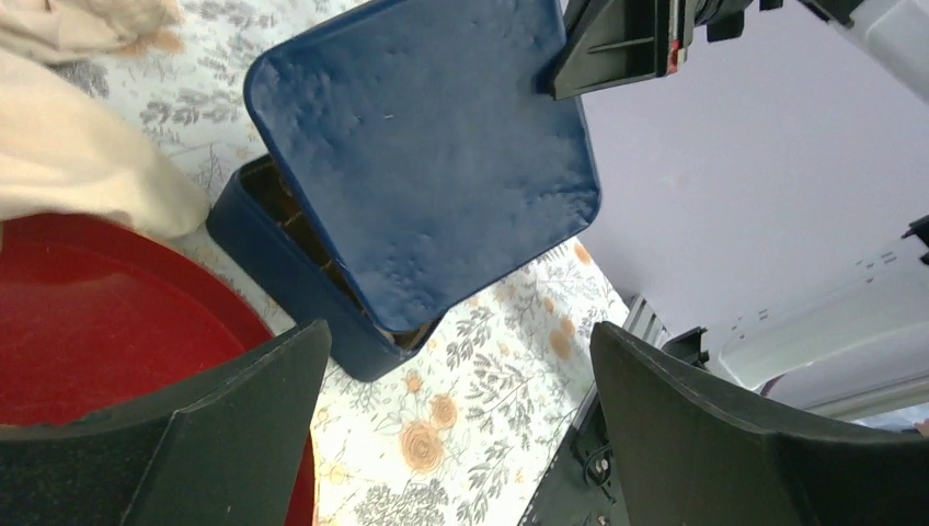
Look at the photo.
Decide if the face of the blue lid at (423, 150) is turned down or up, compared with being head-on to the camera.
Down.
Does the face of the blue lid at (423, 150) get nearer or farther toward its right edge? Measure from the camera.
Farther.
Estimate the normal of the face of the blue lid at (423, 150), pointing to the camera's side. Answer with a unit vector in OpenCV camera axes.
[0.37, 0.35, -0.86]
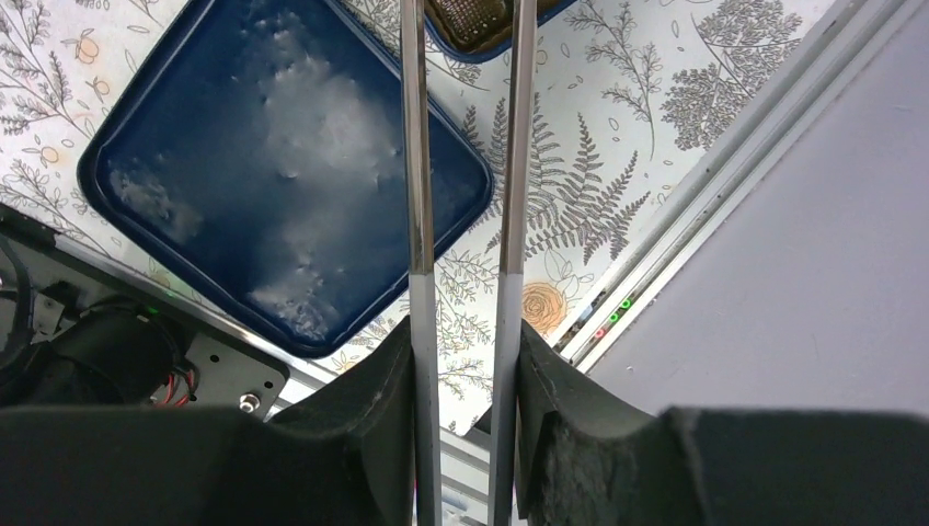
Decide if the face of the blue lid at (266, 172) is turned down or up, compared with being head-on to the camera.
Down.
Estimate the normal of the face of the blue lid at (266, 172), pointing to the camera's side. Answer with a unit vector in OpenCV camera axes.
[0.04, 0.38, -0.92]
